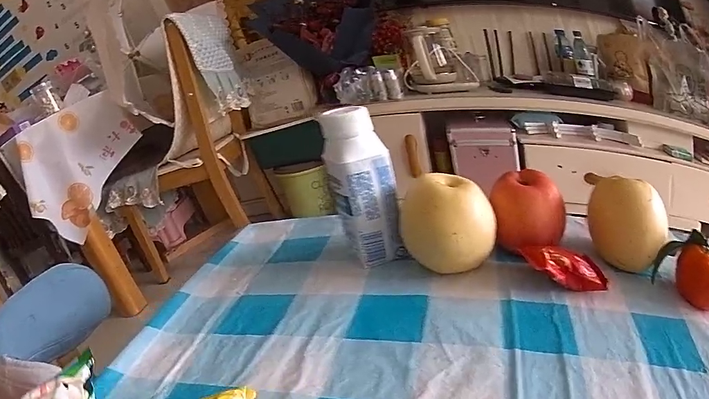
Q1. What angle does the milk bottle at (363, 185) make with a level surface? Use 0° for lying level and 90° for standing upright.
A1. 85°

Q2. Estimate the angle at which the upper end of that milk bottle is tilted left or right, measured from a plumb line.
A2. Left by 1°

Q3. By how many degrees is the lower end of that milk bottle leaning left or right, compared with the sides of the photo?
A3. Right by 14°

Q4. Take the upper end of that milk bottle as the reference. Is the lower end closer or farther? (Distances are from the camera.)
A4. Farther

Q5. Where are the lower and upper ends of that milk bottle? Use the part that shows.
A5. (380, 266) and (340, 107)

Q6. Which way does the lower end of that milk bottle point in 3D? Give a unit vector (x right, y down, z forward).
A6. (0.20, 0.95, 0.24)

